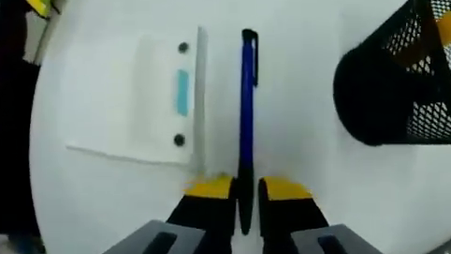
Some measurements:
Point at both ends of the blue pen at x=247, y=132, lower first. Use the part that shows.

x=243, y=234 and x=250, y=29

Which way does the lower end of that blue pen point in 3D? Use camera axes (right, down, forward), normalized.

[-0.05, 1.00, -0.06]

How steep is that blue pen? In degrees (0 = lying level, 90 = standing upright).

2 degrees

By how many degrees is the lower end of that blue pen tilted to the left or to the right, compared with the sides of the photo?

left by 2 degrees

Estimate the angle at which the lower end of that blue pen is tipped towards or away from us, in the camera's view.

towards by 3 degrees

